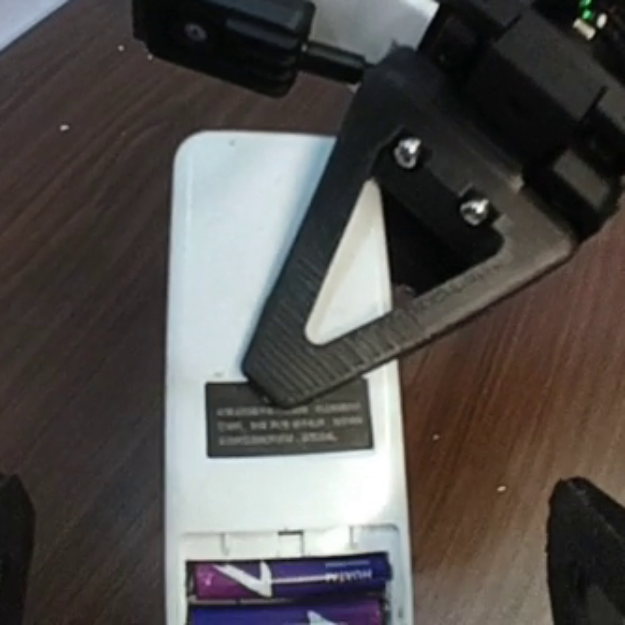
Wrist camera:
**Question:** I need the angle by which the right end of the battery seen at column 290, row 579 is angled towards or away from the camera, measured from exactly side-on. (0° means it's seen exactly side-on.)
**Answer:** 7 deg away from the camera

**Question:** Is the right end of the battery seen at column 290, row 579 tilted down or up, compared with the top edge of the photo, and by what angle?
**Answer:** 4 deg up

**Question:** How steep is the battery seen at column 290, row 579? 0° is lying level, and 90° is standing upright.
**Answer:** 9 deg

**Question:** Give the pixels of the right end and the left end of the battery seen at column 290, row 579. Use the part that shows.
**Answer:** column 390, row 569 and column 189, row 583

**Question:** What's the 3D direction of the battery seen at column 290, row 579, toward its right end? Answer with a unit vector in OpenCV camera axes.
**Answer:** (0.99, -0.03, 0.17)

